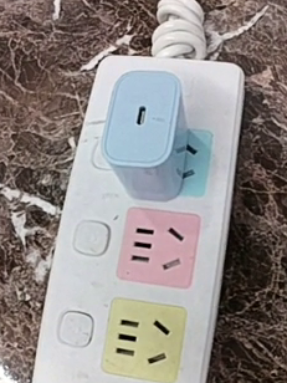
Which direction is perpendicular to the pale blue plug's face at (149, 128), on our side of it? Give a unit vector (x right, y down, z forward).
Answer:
(-0.18, -0.33, -0.93)
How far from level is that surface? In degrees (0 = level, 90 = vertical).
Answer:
2°
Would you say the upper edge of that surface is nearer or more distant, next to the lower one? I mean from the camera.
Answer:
more distant
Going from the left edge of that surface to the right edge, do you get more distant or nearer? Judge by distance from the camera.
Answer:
nearer
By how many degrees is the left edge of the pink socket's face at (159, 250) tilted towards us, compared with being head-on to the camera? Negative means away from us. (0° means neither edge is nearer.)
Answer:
-8
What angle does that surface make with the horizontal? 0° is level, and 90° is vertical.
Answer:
1°
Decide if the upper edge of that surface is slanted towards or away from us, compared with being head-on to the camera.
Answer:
away from us
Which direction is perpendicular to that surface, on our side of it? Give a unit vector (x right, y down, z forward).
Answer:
(-0.17, -0.32, -0.93)
